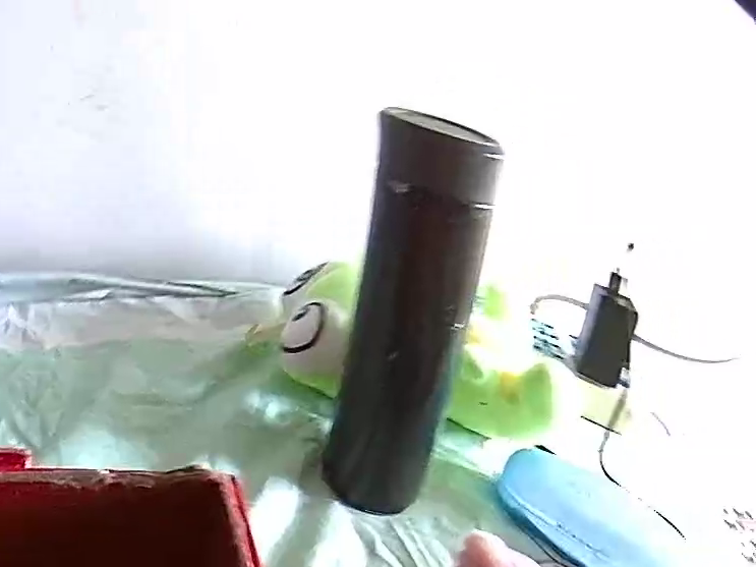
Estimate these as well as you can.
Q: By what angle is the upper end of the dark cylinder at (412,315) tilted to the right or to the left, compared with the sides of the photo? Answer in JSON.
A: {"direction": "right", "degrees": 13}
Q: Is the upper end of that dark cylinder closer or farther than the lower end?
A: closer
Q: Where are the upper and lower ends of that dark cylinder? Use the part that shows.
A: (446,120) and (358,509)
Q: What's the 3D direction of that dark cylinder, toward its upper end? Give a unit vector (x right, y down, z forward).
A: x=0.23, y=-0.91, z=-0.35
